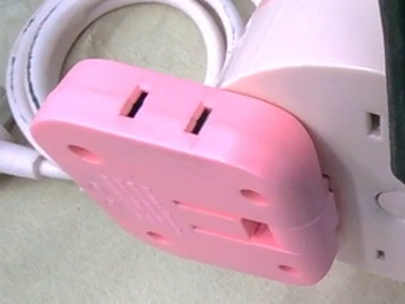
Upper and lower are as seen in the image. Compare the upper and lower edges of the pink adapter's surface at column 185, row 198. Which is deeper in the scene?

the lower edge

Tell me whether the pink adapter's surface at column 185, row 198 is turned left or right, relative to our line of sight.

left

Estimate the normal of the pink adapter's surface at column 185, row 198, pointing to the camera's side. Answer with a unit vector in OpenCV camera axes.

[-0.46, 0.72, -0.52]

